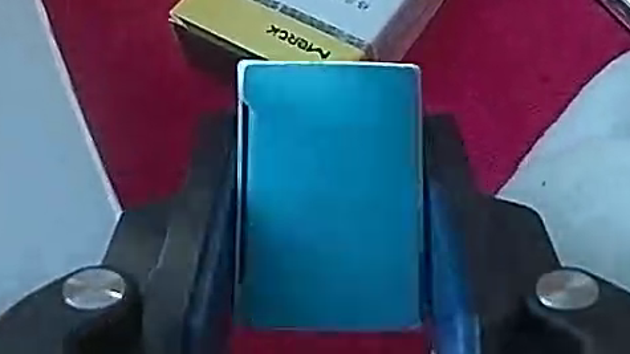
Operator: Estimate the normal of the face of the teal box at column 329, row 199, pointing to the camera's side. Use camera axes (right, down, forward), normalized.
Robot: [-0.01, 0.06, -1.00]
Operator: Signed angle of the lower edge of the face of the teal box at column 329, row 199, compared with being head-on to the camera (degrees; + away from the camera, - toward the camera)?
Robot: 5
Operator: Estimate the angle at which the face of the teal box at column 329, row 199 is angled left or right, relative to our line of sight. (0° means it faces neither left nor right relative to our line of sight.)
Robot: 0°
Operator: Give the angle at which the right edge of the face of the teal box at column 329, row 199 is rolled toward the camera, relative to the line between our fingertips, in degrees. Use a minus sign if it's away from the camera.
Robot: 1
